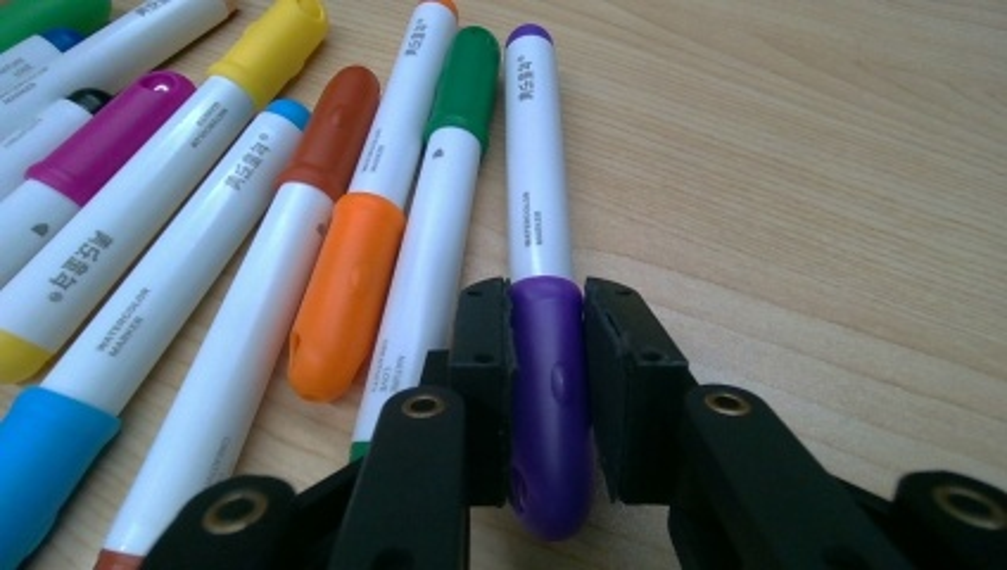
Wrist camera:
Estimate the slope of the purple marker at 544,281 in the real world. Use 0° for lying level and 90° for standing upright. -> 0°
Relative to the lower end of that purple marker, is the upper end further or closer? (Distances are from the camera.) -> further
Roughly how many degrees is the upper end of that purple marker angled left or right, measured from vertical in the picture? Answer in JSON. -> {"direction": "left", "degrees": 4}
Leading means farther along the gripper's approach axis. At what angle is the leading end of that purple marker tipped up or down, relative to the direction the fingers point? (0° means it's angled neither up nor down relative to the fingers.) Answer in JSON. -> {"direction": "up", "degrees": 43}
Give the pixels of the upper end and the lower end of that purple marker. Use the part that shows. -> 526,24 and 562,537
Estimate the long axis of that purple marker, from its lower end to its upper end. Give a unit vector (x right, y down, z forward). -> x=-0.02, y=-0.87, z=0.49
